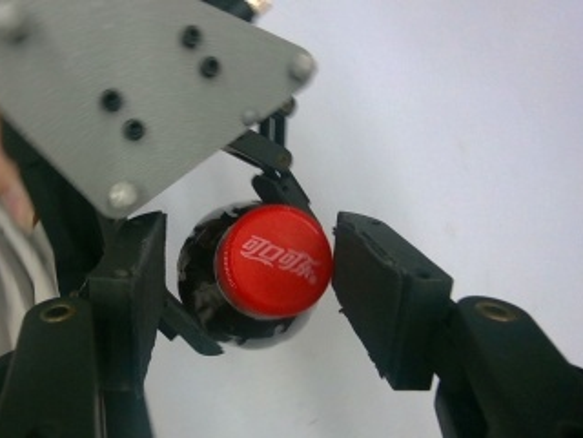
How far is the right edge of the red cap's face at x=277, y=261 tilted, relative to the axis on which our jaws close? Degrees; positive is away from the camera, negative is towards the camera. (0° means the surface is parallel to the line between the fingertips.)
1

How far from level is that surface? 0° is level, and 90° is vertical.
5 degrees.

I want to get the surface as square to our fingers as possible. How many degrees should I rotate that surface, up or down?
Turn it down by 24 degrees.

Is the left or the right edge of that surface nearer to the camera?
Left.

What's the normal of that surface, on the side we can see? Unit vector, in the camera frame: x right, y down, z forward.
x=0.22, y=-0.12, z=-0.97

